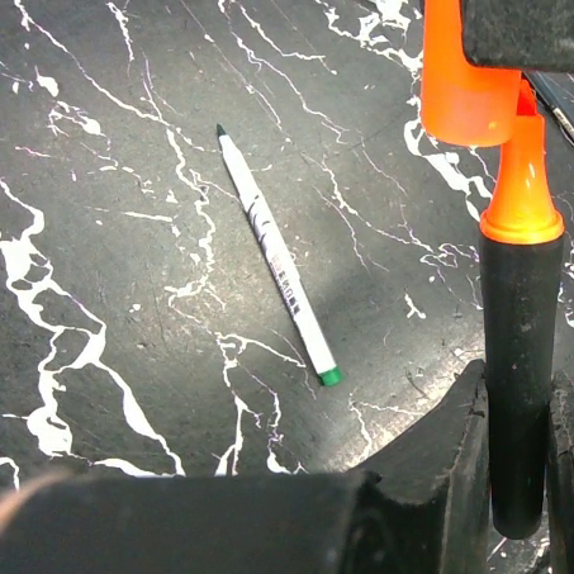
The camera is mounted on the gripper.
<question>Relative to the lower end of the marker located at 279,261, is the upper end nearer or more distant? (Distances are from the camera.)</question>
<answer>more distant</answer>
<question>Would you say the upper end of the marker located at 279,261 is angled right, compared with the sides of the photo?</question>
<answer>no</answer>
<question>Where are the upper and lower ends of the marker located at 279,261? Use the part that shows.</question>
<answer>219,124 and 334,384</answer>
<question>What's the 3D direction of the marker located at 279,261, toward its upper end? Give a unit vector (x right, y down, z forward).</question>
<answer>(-0.37, -0.92, 0.15)</answer>
